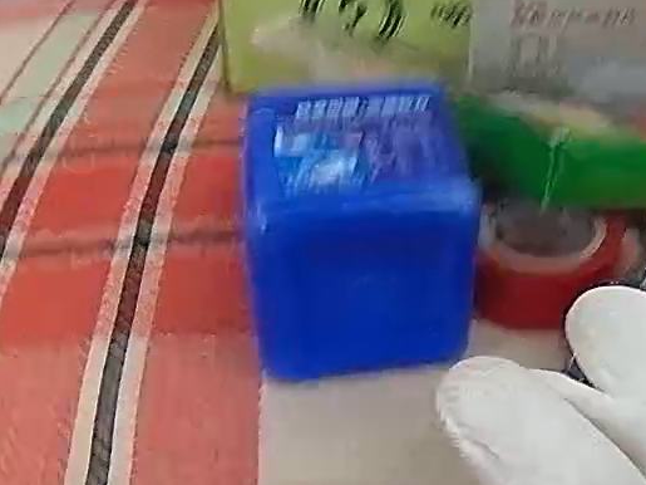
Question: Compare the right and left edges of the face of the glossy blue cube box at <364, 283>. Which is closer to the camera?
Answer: Left.

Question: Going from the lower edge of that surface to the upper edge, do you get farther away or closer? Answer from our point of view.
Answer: Closer.

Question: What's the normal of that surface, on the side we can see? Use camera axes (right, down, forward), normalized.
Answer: [0.09, 0.61, -0.79]

